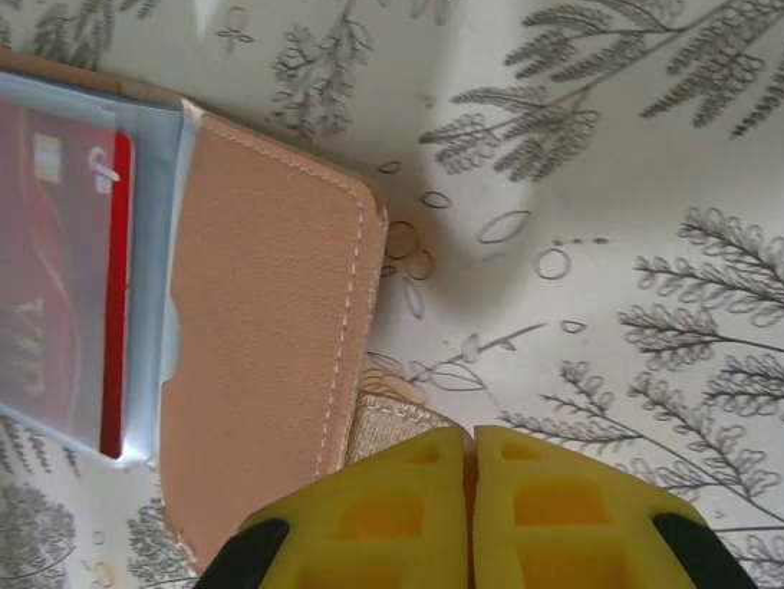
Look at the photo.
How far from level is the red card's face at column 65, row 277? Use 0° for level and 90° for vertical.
5 deg
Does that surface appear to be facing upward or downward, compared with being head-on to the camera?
Downward
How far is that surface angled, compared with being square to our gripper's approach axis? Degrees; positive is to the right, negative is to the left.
-23
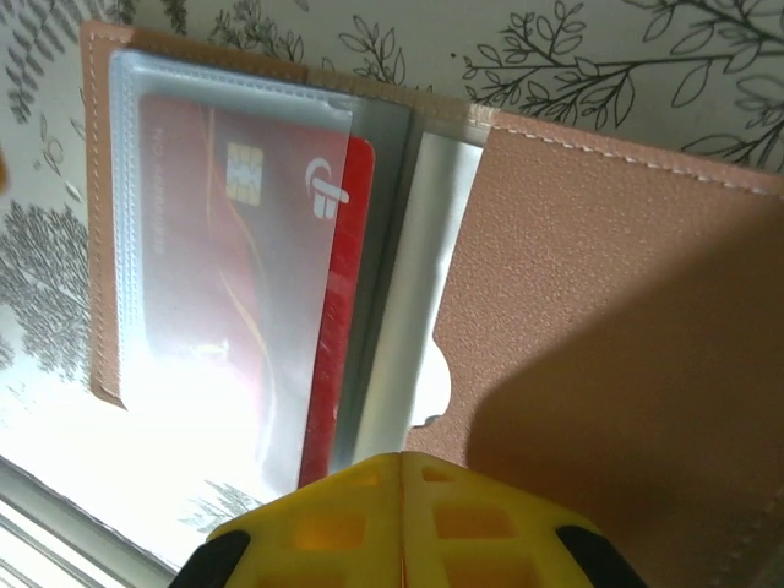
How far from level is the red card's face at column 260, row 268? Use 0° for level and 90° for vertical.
5 deg
